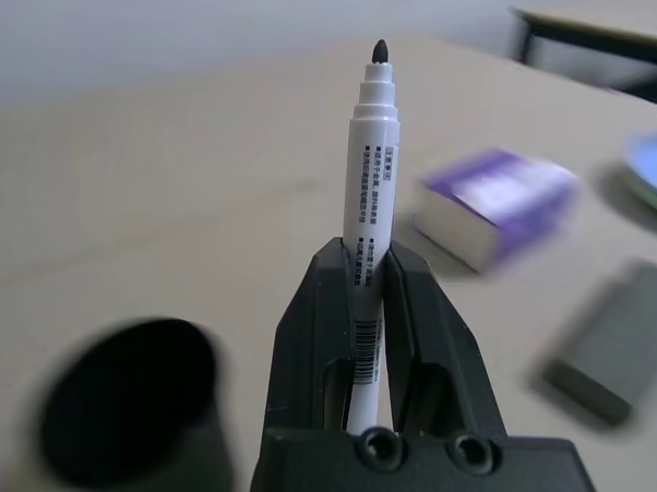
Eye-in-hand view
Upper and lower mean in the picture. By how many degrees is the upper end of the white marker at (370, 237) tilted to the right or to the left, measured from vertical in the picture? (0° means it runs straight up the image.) 1 deg right
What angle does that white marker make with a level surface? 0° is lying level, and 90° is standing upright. 59 deg
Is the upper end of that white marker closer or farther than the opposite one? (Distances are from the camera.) closer
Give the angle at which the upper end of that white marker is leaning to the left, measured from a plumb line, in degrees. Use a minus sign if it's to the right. 0
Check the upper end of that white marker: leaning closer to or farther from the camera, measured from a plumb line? farther
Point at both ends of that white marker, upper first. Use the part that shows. (374, 40) and (365, 434)
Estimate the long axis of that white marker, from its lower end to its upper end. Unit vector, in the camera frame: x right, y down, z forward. (0.01, -0.98, -0.20)
